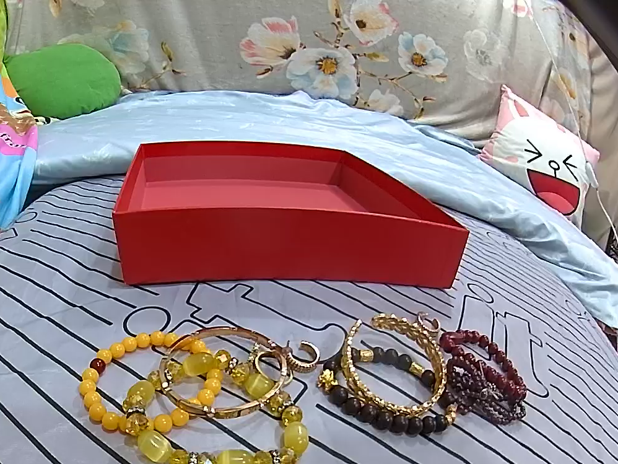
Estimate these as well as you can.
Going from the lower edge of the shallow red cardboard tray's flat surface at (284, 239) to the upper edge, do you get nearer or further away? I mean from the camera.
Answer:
nearer
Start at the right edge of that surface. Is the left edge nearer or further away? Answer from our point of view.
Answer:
nearer
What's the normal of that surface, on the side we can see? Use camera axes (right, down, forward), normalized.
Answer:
x=0.29, y=0.43, z=-0.85
